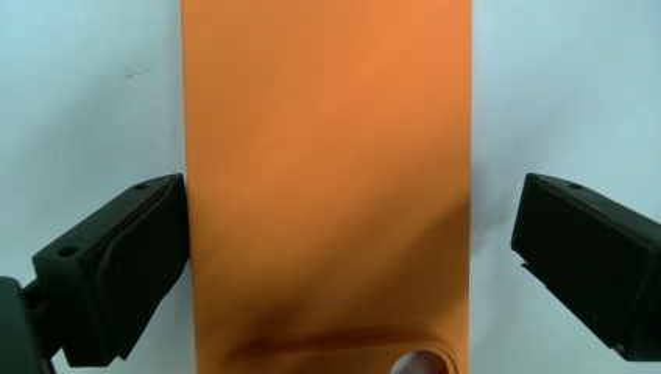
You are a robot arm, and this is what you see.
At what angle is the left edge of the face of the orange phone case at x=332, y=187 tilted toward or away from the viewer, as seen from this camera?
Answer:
7 deg toward
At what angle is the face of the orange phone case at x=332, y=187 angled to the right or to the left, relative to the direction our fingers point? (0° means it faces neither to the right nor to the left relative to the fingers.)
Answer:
7 deg right
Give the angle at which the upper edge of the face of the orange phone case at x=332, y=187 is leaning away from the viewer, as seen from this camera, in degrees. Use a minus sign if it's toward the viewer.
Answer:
-4
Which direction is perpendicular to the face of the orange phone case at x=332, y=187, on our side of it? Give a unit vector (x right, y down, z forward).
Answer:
[0.11, 0.07, -0.99]
